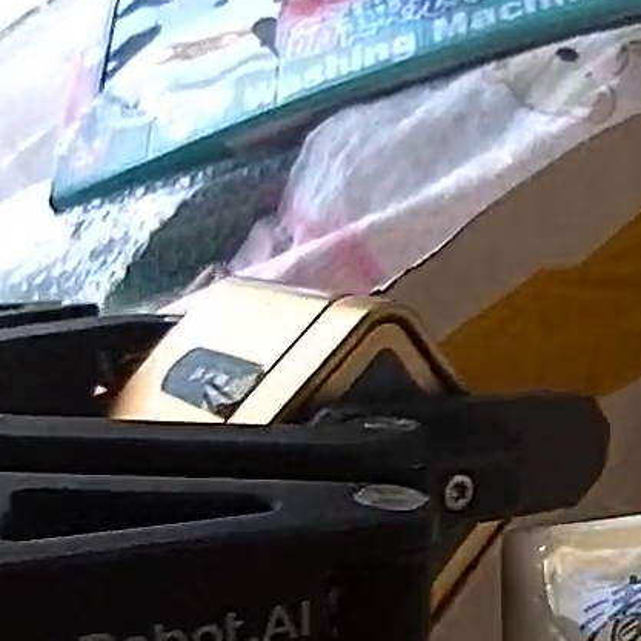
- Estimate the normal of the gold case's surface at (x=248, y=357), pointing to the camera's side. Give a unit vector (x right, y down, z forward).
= (-0.56, -0.68, -0.47)
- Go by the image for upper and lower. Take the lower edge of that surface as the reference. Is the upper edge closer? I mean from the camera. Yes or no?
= No.
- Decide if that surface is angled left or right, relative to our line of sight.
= Left.
